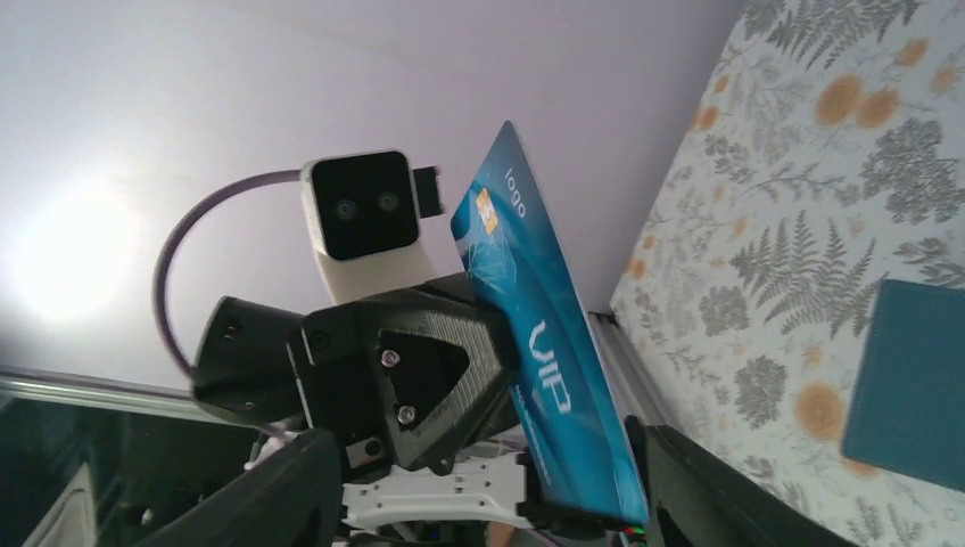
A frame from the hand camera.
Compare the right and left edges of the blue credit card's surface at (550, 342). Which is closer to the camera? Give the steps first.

Normal (right, down, forward): (-0.89, 0.18, -0.43)
Result: the right edge

